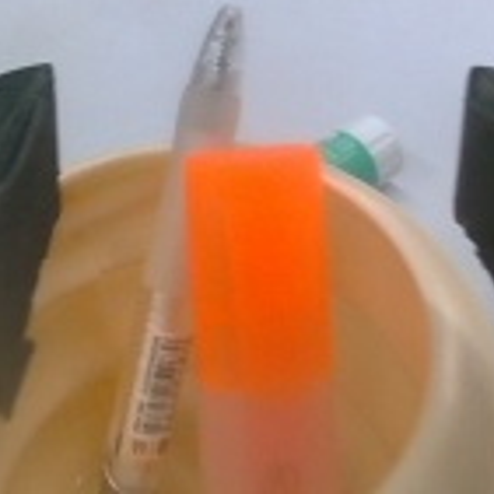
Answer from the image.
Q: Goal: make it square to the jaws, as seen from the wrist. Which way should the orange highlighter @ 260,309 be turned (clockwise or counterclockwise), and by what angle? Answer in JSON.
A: {"turn": "CW", "degrees": 2}
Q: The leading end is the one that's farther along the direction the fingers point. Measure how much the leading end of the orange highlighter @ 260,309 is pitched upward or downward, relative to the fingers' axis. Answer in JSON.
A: {"direction": "up", "degrees": 71}
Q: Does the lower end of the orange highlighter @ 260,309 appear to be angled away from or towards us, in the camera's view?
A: Away.
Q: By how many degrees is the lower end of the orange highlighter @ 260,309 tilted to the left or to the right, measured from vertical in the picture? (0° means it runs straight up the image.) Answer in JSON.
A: {"direction": "right", "degrees": 2}
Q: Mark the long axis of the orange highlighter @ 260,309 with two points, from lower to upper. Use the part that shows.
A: 265,492 and 255,146
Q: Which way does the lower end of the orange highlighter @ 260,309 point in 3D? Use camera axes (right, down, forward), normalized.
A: x=0.02, y=0.98, z=0.21
